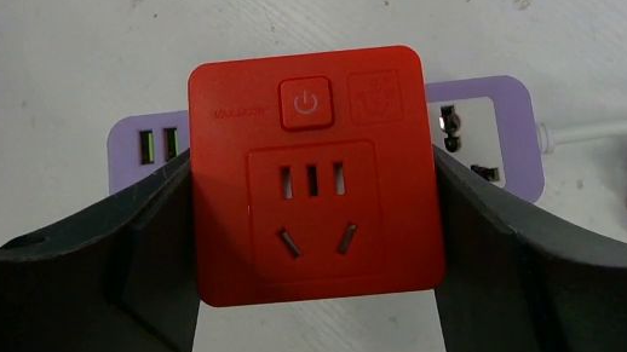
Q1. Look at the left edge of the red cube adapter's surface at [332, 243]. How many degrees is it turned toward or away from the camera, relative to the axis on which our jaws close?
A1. 1° away

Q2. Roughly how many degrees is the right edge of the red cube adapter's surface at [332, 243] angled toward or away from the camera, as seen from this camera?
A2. 0°

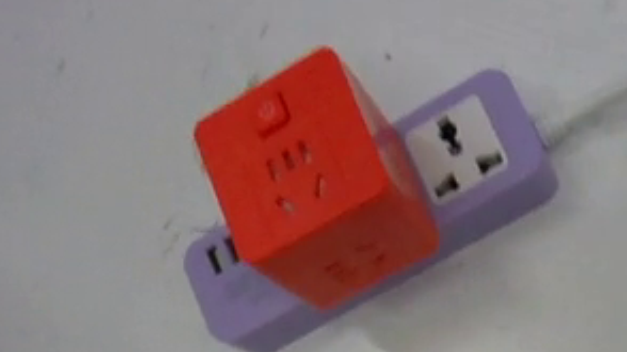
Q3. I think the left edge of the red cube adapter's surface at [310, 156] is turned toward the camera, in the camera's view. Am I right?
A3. no

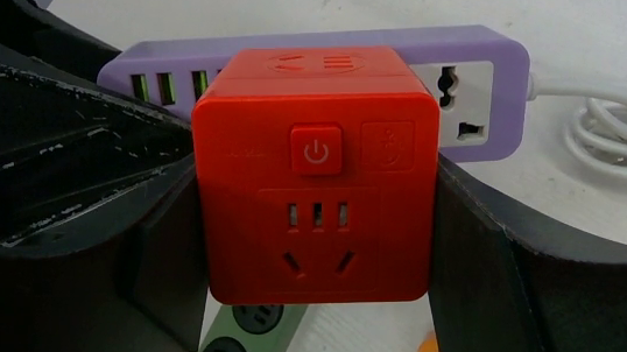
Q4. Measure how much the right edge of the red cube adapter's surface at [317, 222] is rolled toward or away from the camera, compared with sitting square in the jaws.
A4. 1° away

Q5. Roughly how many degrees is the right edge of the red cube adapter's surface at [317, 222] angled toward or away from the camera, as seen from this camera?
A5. 0°

